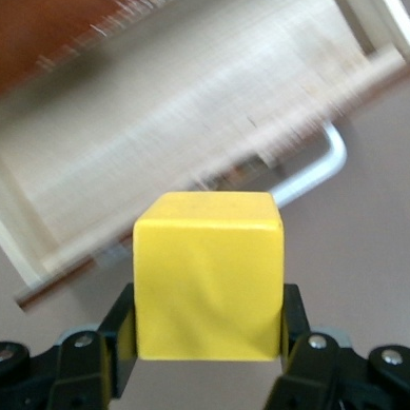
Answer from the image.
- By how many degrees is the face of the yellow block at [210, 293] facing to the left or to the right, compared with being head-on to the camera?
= 3° to the left
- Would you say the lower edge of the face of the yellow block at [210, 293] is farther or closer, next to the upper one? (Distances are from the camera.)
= Farther
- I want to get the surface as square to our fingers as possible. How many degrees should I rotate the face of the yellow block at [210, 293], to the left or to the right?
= Turn it 1° to the left
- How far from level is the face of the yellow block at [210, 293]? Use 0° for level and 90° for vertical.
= 4°
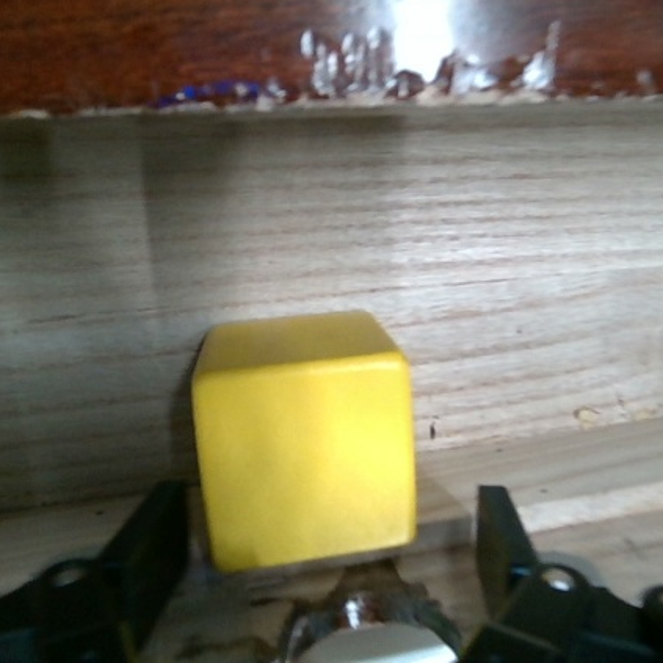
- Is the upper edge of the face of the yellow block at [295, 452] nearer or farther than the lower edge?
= Nearer
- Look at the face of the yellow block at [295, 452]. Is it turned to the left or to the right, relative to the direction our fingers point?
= To the right
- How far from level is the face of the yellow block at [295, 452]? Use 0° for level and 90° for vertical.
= 2°
